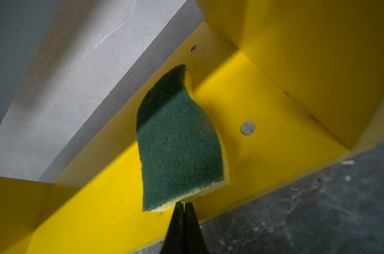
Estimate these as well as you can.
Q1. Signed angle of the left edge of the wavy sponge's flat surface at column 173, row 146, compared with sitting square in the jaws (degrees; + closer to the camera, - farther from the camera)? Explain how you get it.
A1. Normal (right, down, forward): x=-0.56, y=-0.35, z=-0.76
Line between the fingertips: x=1.00, y=0.00, z=0.06
Result: -37

